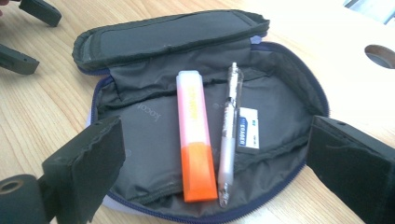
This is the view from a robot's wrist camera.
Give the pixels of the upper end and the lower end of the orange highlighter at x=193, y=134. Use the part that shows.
x=187, y=70 and x=200, y=201
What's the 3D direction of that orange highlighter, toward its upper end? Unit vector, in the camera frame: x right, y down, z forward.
(-0.10, -0.86, 0.50)
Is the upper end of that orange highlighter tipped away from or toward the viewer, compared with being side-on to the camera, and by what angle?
away by 27°
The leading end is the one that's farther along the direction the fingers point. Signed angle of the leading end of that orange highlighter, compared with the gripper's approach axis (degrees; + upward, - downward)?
41
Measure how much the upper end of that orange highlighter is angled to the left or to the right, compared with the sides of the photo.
left by 6°
